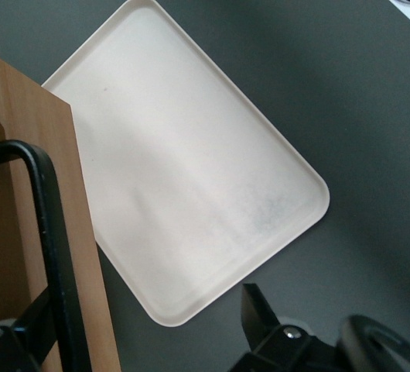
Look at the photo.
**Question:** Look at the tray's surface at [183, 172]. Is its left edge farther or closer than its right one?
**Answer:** farther

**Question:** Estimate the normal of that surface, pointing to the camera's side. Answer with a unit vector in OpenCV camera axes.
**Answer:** (-0.11, -0.05, -0.99)

